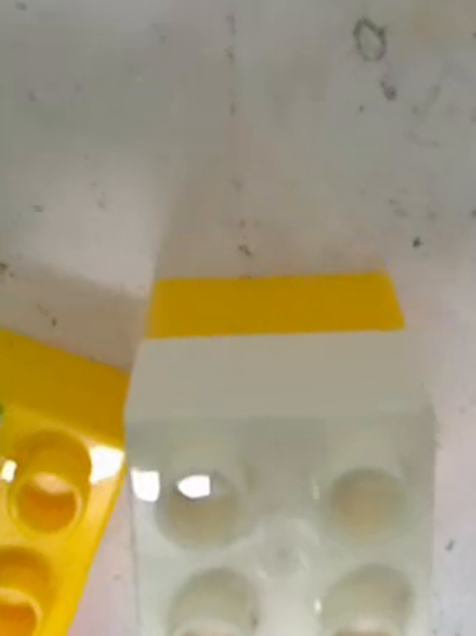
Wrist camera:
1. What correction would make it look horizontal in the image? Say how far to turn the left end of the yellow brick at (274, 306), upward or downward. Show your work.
Ends: left (146, 311); right (402, 301)
Result: turn it 2 degrees up
